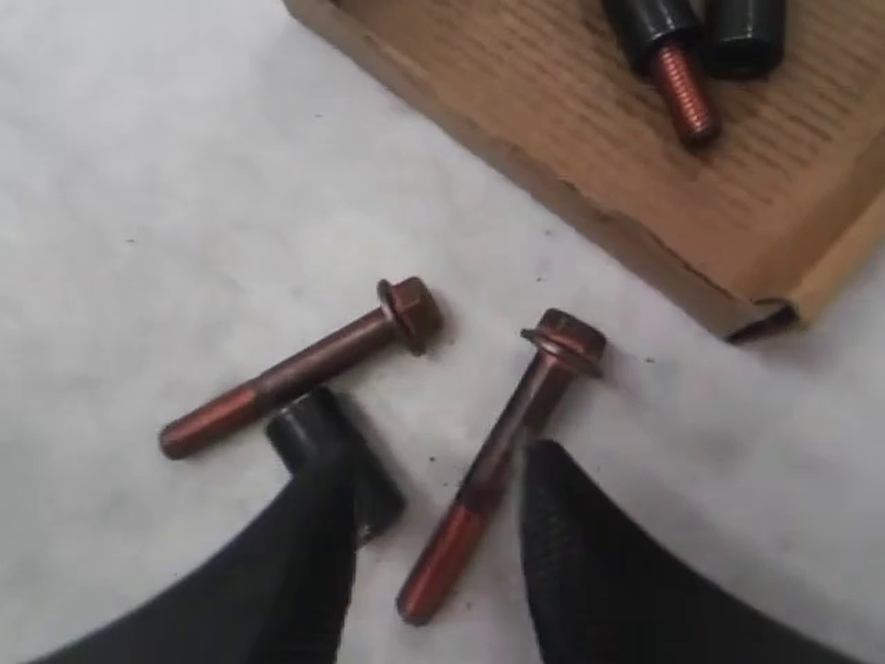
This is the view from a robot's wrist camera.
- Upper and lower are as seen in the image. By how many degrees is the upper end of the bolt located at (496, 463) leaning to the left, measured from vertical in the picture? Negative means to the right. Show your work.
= Ends: upper (577, 319); lower (407, 622)
Result: -29
